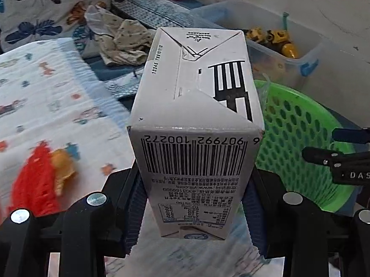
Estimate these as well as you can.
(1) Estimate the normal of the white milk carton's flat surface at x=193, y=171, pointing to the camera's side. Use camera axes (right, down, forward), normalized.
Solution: [-0.07, 0.75, -0.66]
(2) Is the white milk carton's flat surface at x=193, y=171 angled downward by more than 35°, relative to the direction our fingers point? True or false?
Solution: False.
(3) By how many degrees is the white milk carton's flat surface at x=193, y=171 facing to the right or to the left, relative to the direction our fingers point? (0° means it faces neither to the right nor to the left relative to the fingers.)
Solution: 4° to the left.
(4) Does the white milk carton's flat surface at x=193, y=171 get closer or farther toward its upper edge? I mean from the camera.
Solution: Closer.
